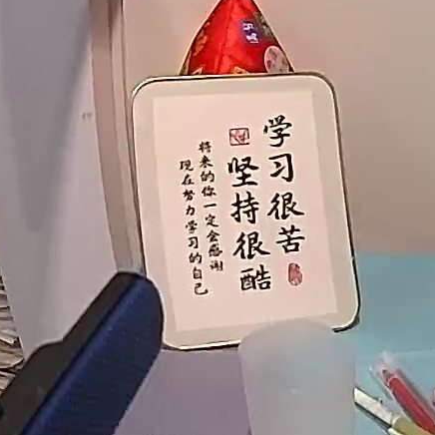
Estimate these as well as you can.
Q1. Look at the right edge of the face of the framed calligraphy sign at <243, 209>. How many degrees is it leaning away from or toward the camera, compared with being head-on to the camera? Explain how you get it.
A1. Normal (right, down, forward): [0.06, -0.02, -1.00]
Result: 6° away

